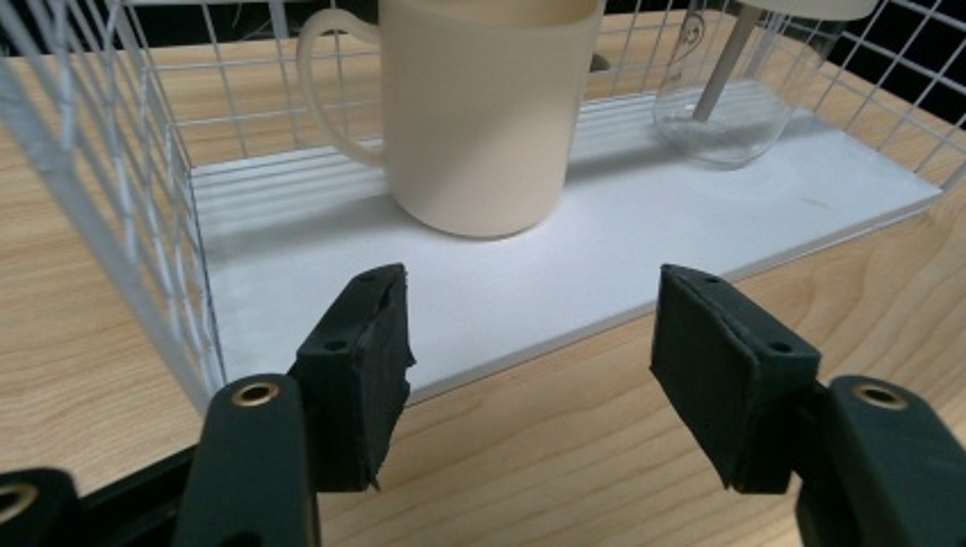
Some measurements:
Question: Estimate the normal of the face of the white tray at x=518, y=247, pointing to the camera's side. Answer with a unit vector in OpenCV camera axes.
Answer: x=0.10, y=-0.67, z=-0.73

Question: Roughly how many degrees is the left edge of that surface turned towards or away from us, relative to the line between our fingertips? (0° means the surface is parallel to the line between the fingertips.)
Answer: 6 deg towards us.

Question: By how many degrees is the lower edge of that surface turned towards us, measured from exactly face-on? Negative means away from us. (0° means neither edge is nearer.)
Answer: 46

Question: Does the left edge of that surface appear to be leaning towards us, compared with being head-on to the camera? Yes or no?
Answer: Yes.

